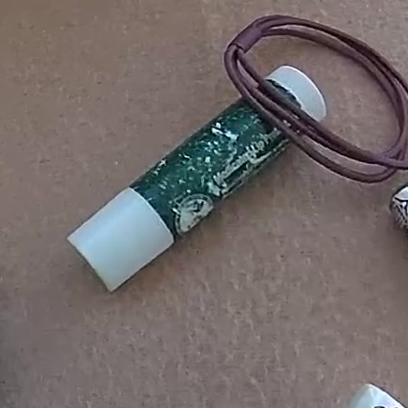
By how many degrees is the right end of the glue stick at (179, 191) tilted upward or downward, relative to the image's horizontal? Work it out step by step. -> Ends: right (269, 116); left (88, 268)
Result: Up by 40 deg
